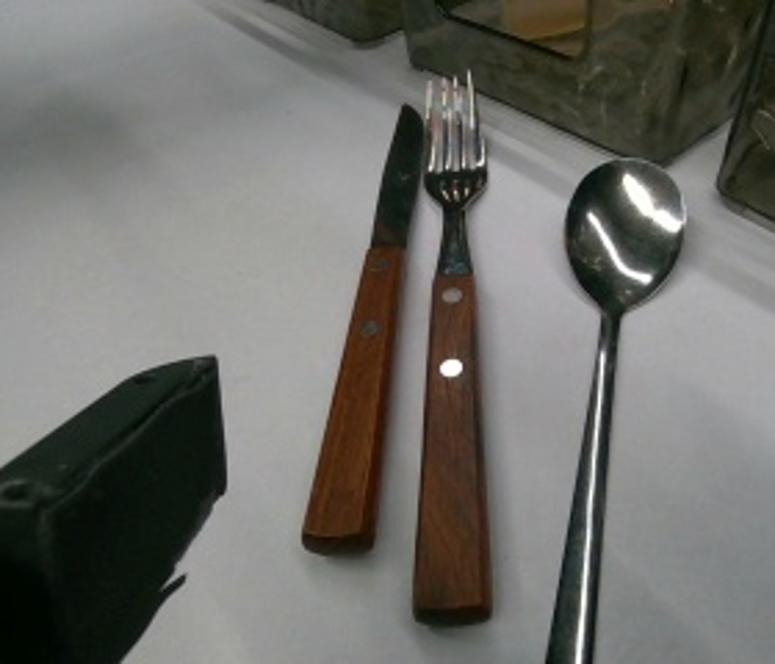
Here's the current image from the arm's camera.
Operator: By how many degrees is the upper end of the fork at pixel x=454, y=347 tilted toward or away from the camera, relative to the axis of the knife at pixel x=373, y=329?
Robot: 0 deg.
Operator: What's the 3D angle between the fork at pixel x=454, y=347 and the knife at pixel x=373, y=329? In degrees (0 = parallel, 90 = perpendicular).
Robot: 1 deg.
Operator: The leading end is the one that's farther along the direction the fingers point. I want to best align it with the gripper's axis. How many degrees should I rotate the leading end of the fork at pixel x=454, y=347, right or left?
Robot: Turn it 2 deg left.
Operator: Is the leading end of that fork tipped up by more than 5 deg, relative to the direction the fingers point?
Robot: Yep.
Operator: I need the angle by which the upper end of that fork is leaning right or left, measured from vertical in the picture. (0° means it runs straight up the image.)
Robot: 1 deg right.
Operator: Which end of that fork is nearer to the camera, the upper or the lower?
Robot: Lower.
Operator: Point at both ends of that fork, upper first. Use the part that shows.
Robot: x=460, y=76 and x=448, y=624
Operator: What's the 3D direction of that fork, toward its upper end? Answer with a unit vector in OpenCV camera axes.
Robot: (0.09, -0.72, 0.68)
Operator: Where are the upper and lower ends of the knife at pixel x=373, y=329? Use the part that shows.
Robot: x=411, y=107 and x=335, y=554
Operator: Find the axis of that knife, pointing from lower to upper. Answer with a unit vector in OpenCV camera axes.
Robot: (0.11, -0.72, 0.68)
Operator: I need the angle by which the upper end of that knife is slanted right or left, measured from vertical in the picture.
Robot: 10 deg right.
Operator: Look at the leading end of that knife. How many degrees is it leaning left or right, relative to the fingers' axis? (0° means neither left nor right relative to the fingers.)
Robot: 2 deg right.
